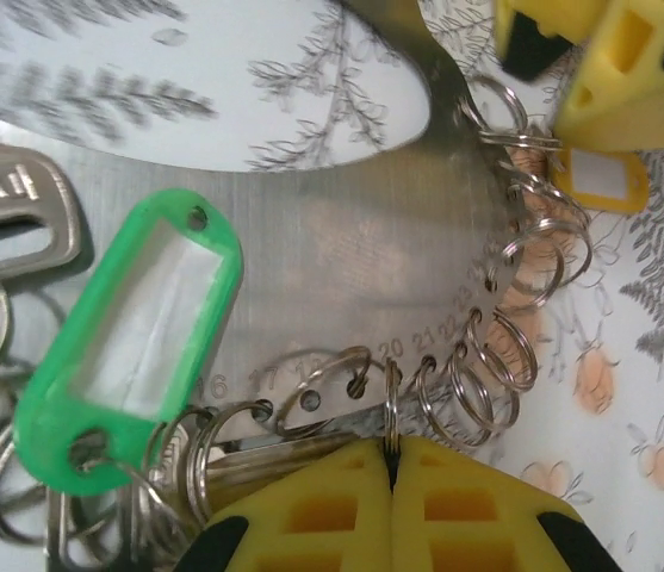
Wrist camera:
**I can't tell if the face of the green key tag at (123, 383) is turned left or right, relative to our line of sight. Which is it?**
right

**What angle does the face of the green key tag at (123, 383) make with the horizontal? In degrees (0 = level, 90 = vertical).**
9°

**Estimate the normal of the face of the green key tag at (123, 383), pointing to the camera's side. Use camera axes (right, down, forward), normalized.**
x=0.54, y=-0.12, z=-0.83

